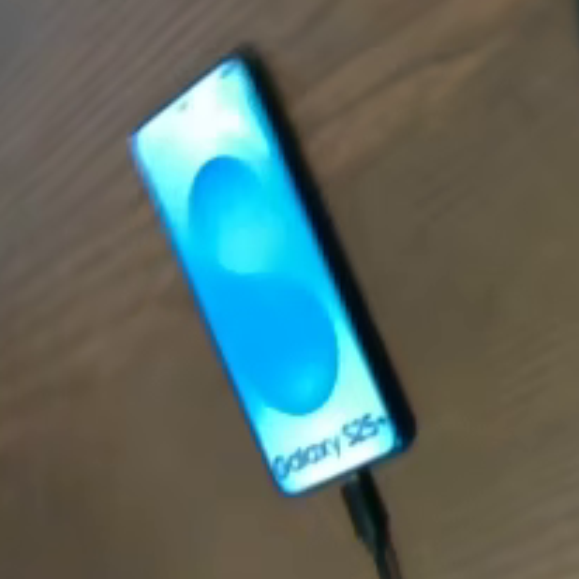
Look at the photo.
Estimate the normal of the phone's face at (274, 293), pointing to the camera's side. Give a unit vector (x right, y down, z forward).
(-0.77, 0.14, -0.62)
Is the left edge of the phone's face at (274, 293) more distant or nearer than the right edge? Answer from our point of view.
more distant
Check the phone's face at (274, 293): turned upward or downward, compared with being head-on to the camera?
downward
